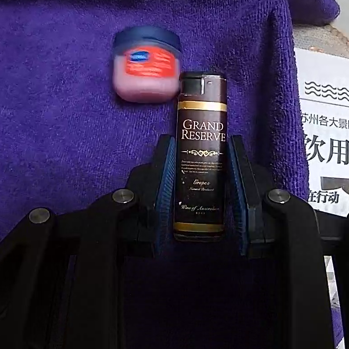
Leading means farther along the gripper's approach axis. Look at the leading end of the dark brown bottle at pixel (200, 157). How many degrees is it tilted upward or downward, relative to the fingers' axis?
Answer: up by 54 degrees
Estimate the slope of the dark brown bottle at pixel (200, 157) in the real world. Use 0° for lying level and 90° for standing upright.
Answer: 8 degrees
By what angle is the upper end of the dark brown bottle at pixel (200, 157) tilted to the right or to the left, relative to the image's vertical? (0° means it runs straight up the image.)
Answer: right by 2 degrees
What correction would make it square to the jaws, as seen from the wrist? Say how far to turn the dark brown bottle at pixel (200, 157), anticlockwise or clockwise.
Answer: turn it anticlockwise by 2 degrees
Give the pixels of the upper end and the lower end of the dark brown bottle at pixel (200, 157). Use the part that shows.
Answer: (203, 72) and (197, 241)
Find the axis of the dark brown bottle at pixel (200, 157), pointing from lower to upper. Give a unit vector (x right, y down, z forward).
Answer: (0.05, -1.00, 0.00)
